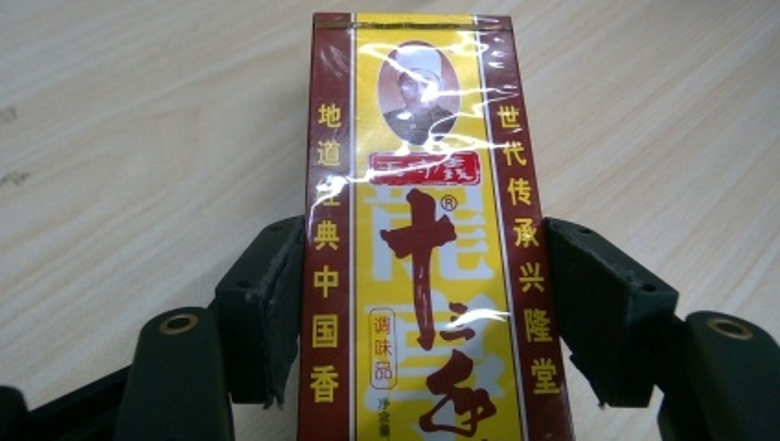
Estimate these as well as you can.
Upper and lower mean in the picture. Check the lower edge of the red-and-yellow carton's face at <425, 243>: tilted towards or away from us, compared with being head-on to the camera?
Towards.
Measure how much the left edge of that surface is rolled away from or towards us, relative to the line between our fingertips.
Towards by 3°.
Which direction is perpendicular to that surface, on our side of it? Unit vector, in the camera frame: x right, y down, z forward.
[0.05, -0.29, -0.95]
